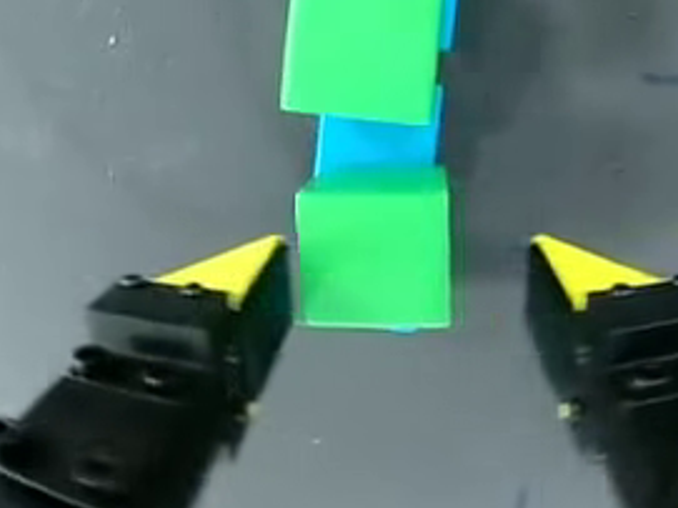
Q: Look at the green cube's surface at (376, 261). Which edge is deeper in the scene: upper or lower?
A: Lower.
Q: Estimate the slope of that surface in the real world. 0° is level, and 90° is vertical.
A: 2°.
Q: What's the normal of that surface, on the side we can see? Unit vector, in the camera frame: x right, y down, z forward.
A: x=-0.17, y=0.30, z=-0.94
